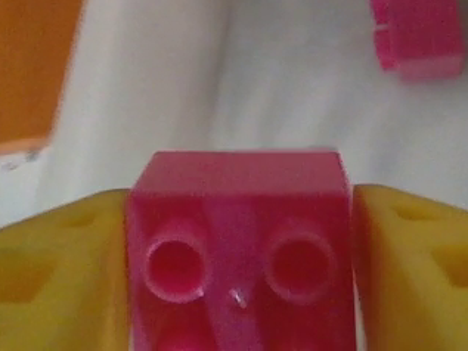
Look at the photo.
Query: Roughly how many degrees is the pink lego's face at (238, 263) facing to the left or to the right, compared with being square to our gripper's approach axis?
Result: left by 7°
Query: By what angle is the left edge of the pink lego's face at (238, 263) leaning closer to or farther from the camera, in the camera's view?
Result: farther by 7°
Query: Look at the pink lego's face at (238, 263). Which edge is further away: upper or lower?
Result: lower
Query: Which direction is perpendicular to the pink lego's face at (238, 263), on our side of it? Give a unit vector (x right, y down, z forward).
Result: [-0.12, 0.27, -0.96]
